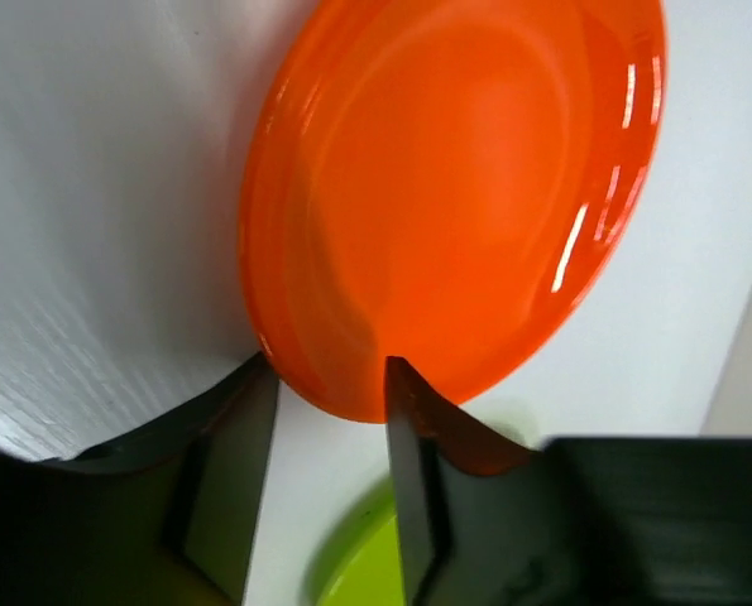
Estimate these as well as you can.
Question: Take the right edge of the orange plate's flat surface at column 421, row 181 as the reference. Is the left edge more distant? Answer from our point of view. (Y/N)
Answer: N

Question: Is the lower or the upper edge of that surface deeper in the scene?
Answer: lower

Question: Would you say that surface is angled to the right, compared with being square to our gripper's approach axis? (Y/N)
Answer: Y

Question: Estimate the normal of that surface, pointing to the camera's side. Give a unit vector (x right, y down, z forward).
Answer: x=0.56, y=0.43, z=-0.71

